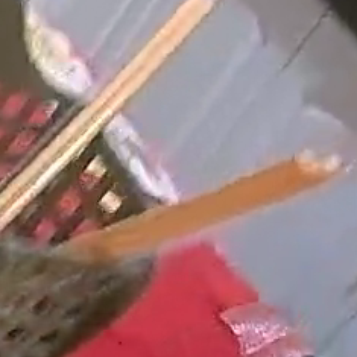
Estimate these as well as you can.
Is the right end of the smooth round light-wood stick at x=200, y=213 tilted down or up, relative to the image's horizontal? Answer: up
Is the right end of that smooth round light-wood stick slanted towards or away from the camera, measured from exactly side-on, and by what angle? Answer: 29 degrees towards
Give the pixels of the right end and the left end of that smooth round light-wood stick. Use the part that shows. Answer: x=340, y=157 and x=57, y=264
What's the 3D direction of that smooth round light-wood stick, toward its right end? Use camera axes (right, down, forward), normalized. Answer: (0.82, -0.31, -0.48)
